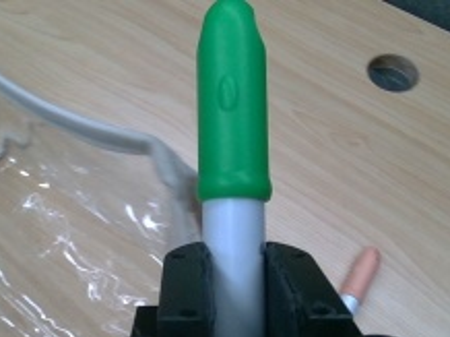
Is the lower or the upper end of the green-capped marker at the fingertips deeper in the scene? upper
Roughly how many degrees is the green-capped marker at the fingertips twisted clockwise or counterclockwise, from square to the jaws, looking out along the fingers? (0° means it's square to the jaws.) CCW by 3 degrees
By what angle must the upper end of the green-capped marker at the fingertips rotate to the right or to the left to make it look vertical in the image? turn it right by 3 degrees
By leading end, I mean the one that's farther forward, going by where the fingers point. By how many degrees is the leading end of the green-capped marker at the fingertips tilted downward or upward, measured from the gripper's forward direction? up by 67 degrees
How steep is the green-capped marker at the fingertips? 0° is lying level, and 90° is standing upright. 20 degrees
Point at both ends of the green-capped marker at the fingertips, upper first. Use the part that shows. (228, 0) and (238, 200)
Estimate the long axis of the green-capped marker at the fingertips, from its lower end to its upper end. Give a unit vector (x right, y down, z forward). (-0.05, -0.97, 0.25)
